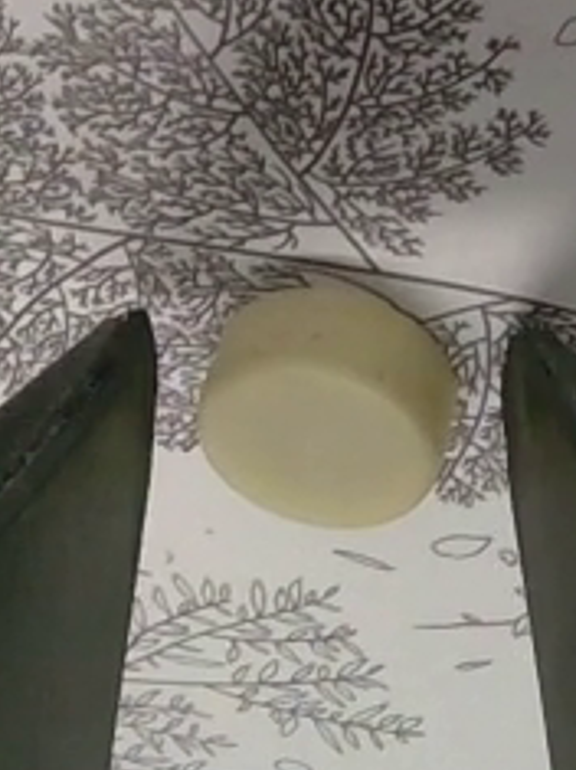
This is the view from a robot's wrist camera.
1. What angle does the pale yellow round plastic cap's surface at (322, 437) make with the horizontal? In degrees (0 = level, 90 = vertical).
8 degrees.
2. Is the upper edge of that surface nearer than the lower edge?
Yep.
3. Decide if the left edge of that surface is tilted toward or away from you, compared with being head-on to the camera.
Away from me.
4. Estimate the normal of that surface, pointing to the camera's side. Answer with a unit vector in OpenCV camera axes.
(-0.25, 0.61, -0.75)
